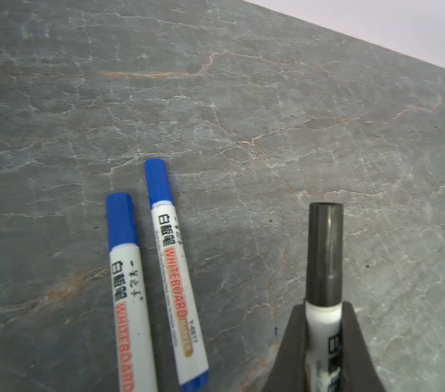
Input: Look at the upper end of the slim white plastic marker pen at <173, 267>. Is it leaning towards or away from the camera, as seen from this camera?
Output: Away.
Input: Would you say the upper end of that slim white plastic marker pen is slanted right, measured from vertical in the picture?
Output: Nope.
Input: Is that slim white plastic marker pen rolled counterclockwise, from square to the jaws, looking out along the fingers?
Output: Yep.
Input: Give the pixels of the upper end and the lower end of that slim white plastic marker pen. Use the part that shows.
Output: <152, 158> and <197, 390>
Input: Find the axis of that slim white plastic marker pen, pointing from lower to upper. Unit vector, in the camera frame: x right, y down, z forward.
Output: [-0.25, -0.85, 0.46]
